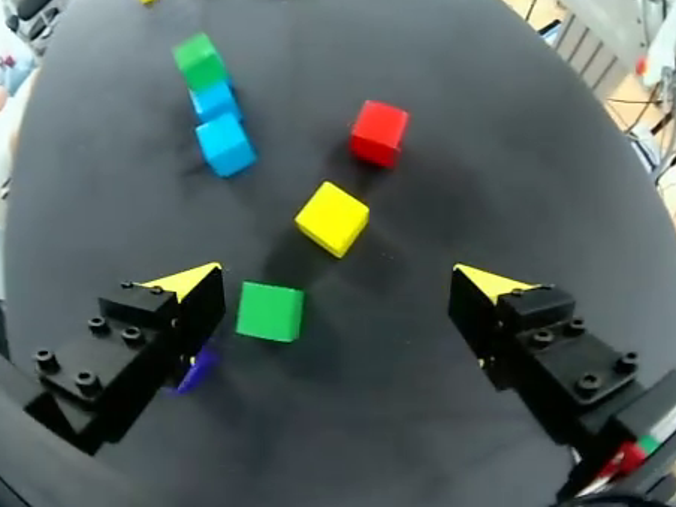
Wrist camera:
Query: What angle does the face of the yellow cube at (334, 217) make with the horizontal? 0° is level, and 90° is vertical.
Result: 1°.
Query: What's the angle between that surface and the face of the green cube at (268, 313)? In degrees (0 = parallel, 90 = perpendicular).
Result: 2°.
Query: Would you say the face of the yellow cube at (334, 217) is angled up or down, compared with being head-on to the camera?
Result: Up.
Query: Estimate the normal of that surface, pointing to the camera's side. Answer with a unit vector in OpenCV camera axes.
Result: x=-0.04, y=-0.17, z=-0.98
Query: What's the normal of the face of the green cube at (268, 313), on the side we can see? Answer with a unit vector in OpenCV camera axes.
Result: x=-0.05, y=-0.20, z=-0.98
